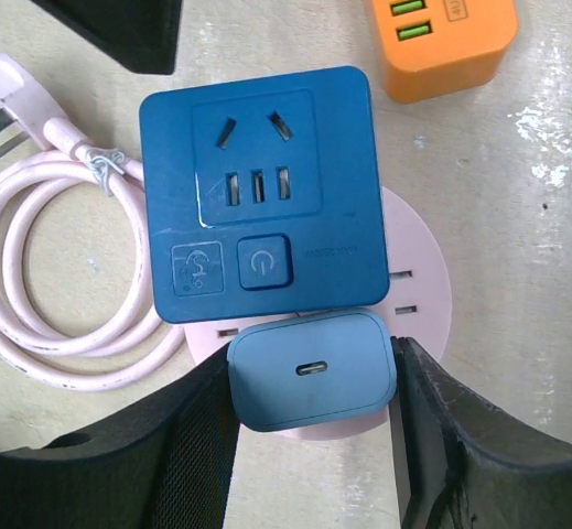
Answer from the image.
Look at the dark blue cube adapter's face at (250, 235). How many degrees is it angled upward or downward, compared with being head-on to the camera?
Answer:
Up by 5°
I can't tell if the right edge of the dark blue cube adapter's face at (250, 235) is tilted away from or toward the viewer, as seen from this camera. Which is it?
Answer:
Toward
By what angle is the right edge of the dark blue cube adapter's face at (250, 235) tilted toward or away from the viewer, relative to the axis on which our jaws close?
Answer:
Toward by 5°
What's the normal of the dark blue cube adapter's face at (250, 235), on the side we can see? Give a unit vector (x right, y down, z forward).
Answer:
x=-0.20, y=-0.03, z=-0.98
